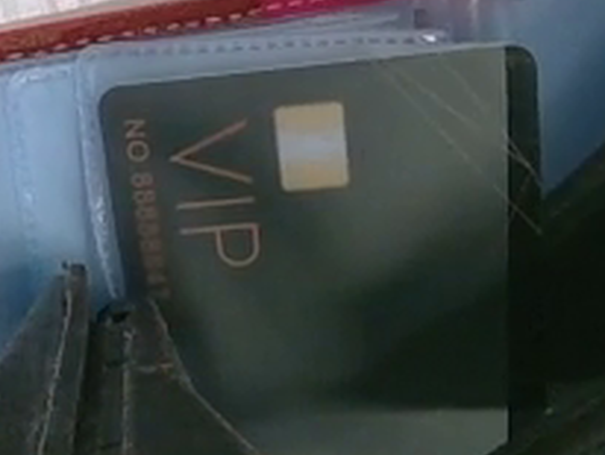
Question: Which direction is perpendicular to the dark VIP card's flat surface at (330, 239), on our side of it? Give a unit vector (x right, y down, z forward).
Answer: [0.11, 0.32, -0.94]

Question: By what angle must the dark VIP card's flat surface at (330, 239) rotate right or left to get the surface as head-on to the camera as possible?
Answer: turn it 8° left

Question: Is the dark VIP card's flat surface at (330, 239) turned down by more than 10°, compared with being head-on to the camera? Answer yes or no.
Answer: yes

